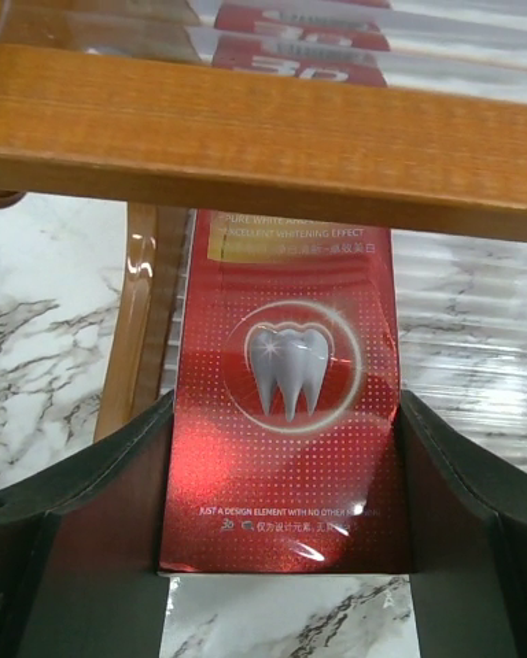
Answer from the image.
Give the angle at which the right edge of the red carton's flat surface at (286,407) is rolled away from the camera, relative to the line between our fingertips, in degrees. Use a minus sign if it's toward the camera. 6
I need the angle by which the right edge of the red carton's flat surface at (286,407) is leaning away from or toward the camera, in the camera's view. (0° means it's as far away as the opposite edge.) Away from the camera by 2 degrees
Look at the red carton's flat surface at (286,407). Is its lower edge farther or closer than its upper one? Closer
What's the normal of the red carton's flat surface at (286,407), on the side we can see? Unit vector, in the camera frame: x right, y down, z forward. x=0.00, y=-0.40, z=-0.92
